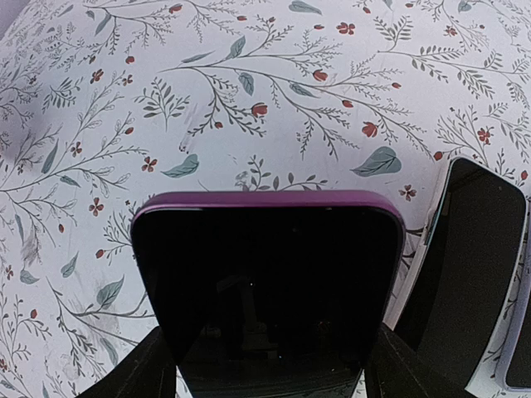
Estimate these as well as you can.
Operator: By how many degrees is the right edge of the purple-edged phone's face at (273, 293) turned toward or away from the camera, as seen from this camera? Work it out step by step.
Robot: Normal (right, down, forward): (0.00, 0.37, -0.93)
Result: 2° away
